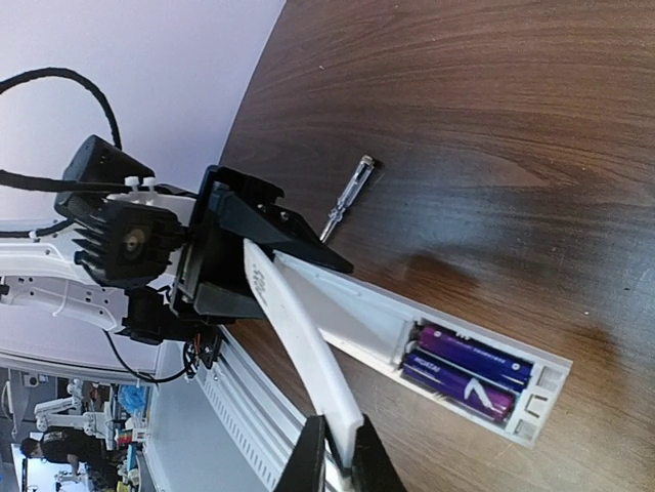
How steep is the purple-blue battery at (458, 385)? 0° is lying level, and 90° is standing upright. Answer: 6°
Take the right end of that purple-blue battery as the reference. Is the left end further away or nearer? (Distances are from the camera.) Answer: further away
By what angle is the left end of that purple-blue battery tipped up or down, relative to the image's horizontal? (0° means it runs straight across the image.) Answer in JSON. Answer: {"direction": "up", "degrees": 27}
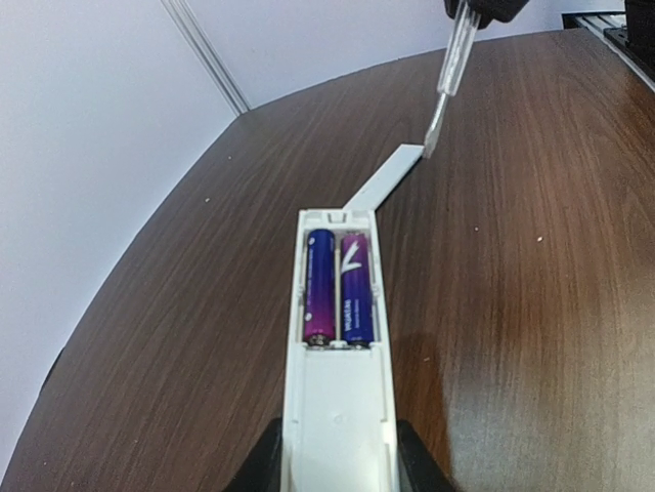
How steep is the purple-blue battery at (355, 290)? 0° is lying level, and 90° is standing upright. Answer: 4°
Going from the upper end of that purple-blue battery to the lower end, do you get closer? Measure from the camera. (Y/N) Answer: Y
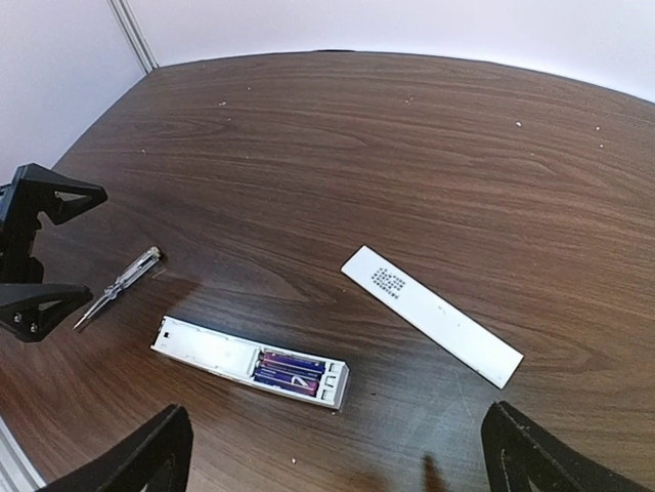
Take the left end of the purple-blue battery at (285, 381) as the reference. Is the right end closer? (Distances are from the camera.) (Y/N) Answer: Y
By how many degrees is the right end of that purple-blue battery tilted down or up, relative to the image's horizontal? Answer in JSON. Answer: {"direction": "down", "degrees": 15}
